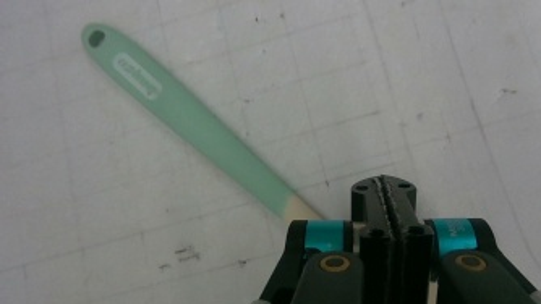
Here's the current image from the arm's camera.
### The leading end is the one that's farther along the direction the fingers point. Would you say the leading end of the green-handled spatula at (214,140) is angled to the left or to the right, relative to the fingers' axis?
To the left

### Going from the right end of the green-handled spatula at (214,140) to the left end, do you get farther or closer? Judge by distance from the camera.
Farther

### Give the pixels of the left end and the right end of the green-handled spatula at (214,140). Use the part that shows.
(87,26) and (312,227)

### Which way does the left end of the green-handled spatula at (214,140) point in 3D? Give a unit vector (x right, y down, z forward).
(-0.70, -0.62, 0.35)

